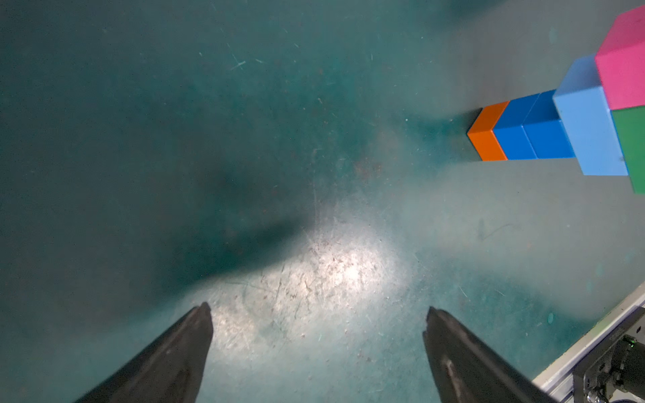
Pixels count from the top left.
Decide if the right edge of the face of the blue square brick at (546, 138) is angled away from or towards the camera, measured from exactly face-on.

Towards

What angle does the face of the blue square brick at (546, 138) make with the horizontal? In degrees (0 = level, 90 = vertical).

85 degrees

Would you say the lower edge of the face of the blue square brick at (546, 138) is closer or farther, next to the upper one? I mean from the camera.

Farther

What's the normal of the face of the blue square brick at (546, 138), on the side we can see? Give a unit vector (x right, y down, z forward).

(-0.74, 0.66, -0.14)

